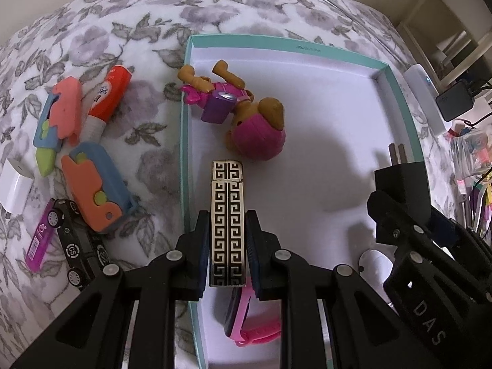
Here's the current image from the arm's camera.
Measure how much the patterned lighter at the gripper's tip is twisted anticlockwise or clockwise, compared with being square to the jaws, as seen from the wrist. 2 degrees anticlockwise
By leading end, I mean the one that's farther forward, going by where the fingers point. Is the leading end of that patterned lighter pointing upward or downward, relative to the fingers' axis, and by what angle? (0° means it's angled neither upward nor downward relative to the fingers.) 46 degrees up
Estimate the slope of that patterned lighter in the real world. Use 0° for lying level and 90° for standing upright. 13 degrees
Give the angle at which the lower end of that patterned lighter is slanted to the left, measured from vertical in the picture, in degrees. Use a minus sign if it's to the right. -2
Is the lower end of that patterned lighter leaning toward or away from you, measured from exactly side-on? toward
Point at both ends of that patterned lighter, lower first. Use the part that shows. (229, 286) and (226, 160)
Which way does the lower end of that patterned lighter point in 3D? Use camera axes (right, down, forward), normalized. x=0.06, y=0.92, z=-0.38
